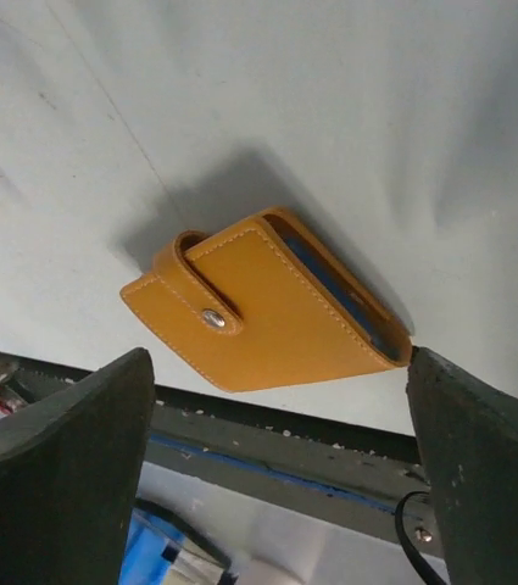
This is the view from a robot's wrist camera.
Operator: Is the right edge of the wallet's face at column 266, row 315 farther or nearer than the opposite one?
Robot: Nearer.
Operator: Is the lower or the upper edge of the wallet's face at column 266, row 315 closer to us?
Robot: Upper.
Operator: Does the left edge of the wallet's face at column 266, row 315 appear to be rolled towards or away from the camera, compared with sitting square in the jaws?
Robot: Away.
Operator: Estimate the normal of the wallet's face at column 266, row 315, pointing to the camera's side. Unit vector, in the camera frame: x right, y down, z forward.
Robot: x=-0.44, y=0.70, z=-0.56
